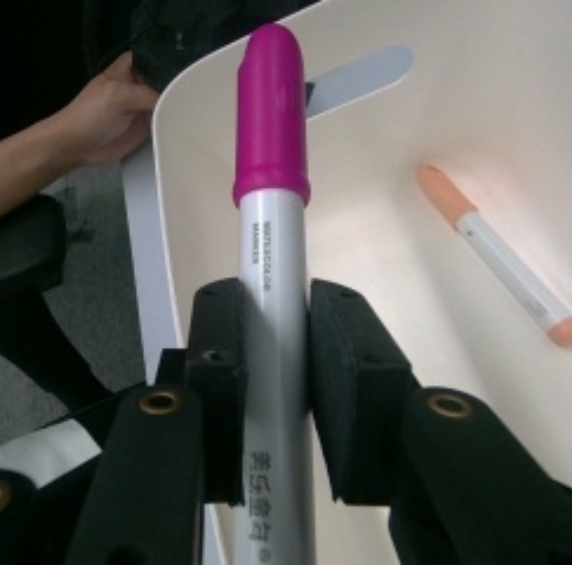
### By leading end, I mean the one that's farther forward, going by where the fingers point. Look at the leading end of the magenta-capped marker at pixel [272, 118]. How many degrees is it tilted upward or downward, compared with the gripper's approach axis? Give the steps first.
Ends: upper [273, 24]; lower [271, 203]
Axis, lower to upper (right, down, forward): x=0.00, y=-0.93, z=0.37
Fingers: x=-0.12, y=-0.31, z=0.94
Result: 51 deg upward

